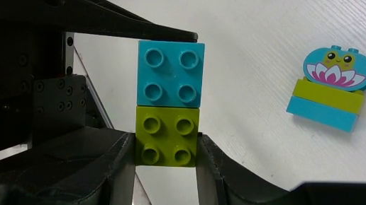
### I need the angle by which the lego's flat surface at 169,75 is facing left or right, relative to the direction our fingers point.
2° right.

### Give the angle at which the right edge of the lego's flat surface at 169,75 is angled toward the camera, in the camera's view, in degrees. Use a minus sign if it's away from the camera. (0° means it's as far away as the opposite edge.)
-1

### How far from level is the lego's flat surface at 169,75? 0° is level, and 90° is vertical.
42°.

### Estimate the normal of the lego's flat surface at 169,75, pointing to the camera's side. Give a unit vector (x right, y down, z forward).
[0.07, 0.20, -0.98]

